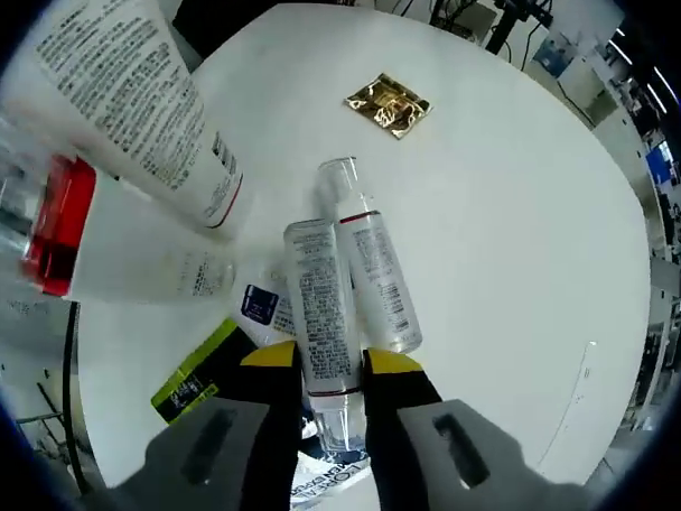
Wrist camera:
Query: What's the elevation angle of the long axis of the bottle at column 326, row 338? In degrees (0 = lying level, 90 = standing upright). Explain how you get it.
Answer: Ends: upper column 308, row 220; lower column 348, row 451
Axis, lower to upper (right, down, forward): (-0.16, -0.98, 0.10)
Up: (0.06, -0.18, -0.98)
Result: 4°.
